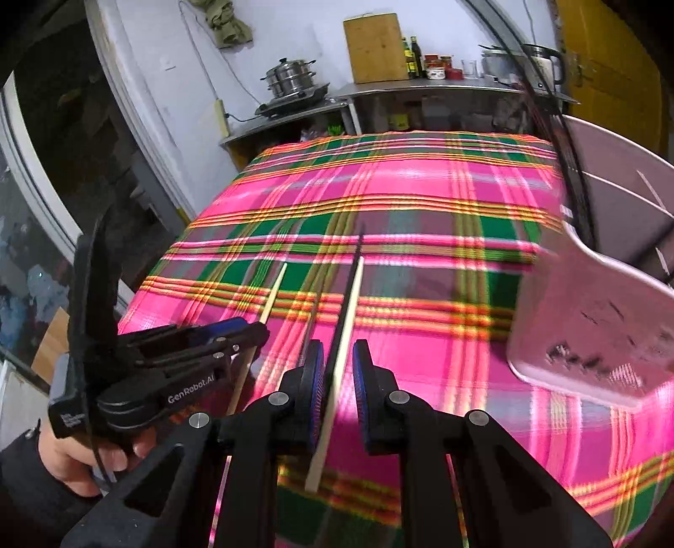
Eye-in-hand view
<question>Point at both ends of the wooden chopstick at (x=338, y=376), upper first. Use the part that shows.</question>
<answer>(x=361, y=256) and (x=312, y=492)</answer>
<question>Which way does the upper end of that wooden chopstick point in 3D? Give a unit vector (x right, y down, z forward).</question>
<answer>x=0.19, y=-0.75, z=0.63</answer>
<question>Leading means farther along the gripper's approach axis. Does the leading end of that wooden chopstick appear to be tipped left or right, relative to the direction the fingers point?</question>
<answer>Right</answer>
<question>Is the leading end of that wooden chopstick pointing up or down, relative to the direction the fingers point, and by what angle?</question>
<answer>37 degrees up</answer>
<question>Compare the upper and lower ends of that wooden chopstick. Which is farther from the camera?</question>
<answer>The upper end</answer>
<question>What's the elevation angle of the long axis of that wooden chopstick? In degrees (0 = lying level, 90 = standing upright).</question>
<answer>0 degrees</answer>
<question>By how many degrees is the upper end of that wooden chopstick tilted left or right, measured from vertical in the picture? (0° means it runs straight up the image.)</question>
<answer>12 degrees right</answer>
